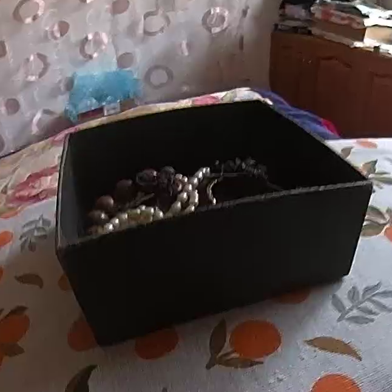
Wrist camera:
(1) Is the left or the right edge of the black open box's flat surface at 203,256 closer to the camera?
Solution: The left edge
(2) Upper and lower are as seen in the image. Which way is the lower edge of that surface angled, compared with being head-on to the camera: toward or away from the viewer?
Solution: Away from the viewer
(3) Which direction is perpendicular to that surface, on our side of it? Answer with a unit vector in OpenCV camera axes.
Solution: (0.27, 0.48, -0.83)
